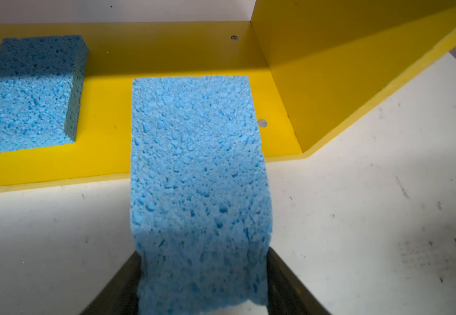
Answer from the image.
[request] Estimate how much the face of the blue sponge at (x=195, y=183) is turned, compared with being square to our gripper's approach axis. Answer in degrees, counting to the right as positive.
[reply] 5
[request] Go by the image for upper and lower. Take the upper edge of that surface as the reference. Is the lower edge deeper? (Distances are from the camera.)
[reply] No.
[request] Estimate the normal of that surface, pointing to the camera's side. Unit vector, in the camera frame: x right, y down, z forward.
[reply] [0.20, -0.27, -0.94]
